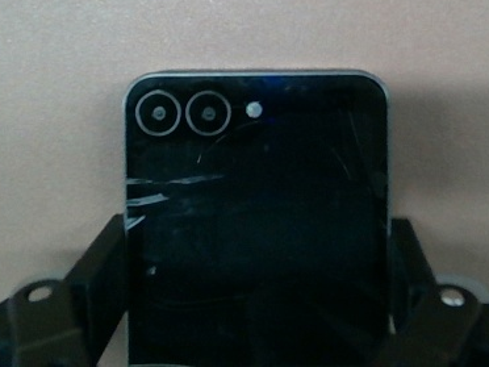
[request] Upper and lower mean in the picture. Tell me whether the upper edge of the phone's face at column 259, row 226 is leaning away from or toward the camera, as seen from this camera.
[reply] toward the camera
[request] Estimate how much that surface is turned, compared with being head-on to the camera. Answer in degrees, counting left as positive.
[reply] 3
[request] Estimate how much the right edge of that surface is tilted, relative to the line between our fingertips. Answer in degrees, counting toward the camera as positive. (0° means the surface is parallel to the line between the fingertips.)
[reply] -1
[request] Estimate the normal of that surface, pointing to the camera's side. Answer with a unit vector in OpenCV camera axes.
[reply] (-0.08, 0.22, -0.97)
